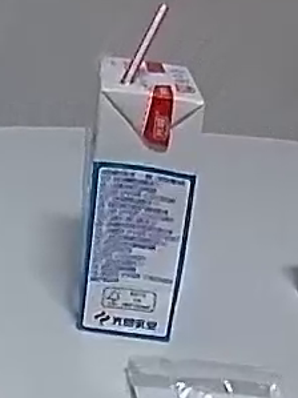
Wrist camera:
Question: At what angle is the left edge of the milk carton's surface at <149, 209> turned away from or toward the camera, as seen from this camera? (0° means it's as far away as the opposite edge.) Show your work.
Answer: Normal (right, down, forward): x=0.07, y=0.36, z=-0.93
Result: Toward by 4°.

